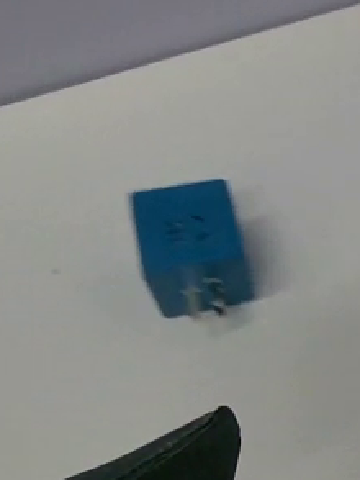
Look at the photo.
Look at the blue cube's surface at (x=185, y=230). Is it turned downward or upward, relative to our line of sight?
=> Up.
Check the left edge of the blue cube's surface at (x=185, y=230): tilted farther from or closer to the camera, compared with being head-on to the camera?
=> Farther.
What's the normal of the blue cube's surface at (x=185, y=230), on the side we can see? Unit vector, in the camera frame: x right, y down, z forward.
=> [-0.18, -0.52, -0.84]
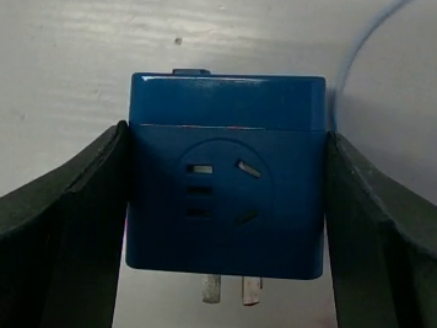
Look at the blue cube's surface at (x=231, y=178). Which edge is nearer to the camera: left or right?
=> Right.
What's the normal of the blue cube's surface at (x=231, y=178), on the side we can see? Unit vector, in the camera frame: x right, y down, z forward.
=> [-0.17, 0.10, -0.98]
